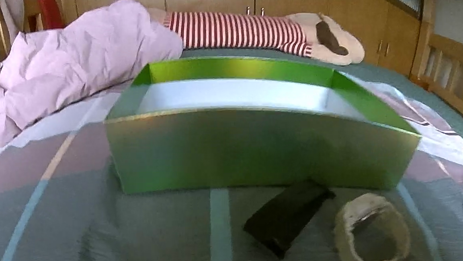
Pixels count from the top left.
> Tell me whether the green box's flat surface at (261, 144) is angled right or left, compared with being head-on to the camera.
right
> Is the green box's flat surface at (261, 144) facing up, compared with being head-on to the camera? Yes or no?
no
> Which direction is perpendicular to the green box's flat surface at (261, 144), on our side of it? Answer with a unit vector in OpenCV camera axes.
[0.12, 0.48, -0.87]
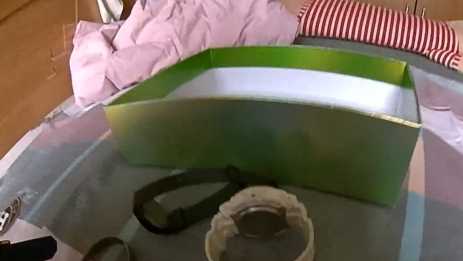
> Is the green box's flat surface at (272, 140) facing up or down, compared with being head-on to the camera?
down
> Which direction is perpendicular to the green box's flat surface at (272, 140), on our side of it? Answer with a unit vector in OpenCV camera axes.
[-0.44, 0.48, -0.76]
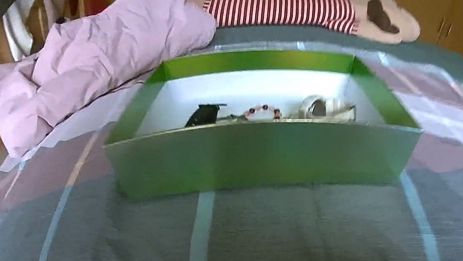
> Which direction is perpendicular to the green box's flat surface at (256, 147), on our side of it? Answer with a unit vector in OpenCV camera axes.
[-0.02, 0.57, -0.82]
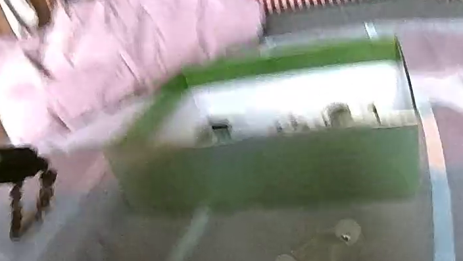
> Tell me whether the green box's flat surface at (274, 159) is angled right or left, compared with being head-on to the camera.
left
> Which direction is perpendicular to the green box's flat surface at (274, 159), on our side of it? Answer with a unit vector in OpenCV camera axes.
[-0.26, 0.51, -0.82]
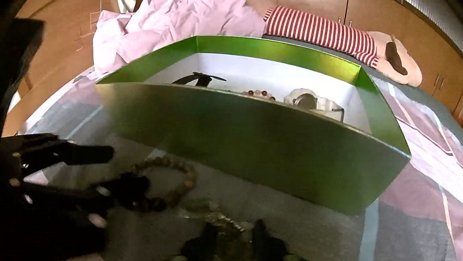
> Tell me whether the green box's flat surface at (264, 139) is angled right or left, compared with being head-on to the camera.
left
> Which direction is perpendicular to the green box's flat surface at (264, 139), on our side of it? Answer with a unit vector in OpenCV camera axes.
[-0.41, 0.58, -0.71]
